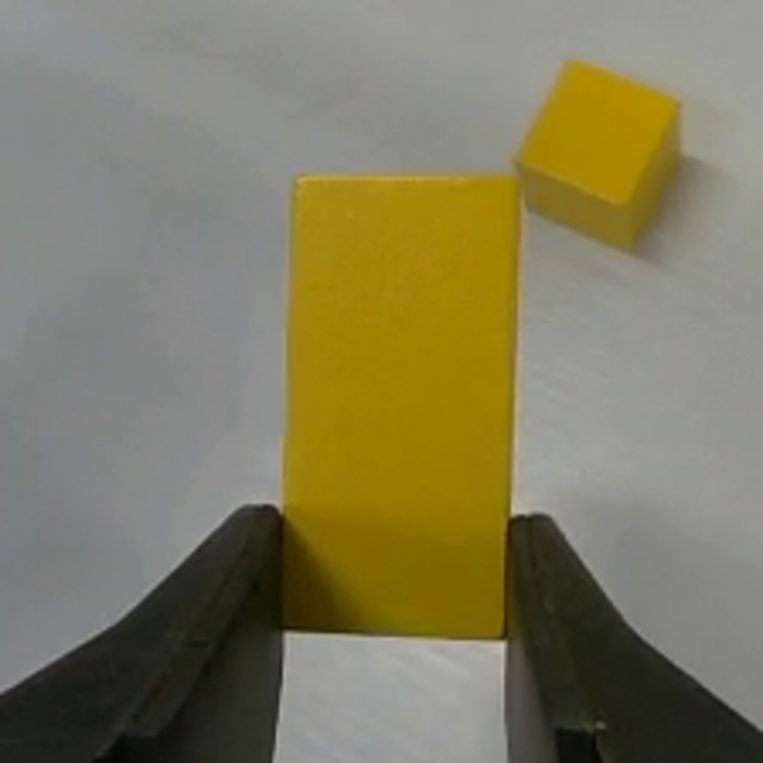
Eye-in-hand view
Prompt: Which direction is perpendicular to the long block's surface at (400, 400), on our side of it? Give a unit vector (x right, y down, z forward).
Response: (-0.15, -0.07, -0.99)

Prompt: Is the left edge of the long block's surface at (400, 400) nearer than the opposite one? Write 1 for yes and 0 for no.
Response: 0

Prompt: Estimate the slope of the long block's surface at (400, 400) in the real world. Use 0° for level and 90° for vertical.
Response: 12°.

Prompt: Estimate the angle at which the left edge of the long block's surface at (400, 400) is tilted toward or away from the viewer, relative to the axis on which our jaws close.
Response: 6° away from the viewer.

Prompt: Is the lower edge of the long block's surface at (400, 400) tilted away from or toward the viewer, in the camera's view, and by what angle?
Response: 3° toward the viewer.

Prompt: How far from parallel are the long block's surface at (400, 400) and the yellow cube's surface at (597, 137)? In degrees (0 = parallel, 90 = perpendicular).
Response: 13°.

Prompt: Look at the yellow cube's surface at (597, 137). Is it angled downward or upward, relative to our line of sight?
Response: Upward.

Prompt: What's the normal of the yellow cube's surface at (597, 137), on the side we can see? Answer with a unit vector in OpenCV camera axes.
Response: (-0.24, -0.28, -0.93)

